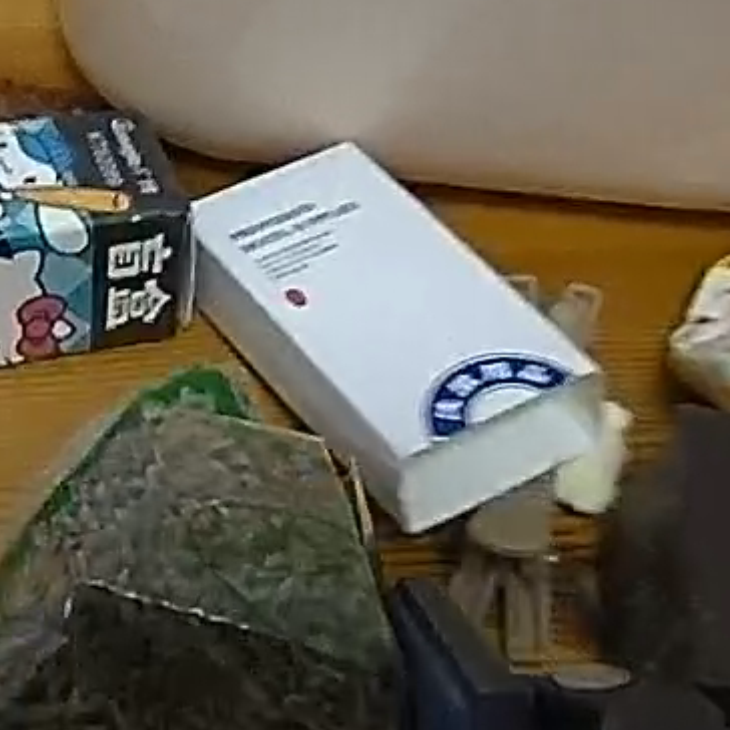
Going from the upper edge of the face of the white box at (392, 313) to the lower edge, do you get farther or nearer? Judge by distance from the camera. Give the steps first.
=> Normal (right, down, forward): [0.05, -0.74, -0.68]
Result: nearer
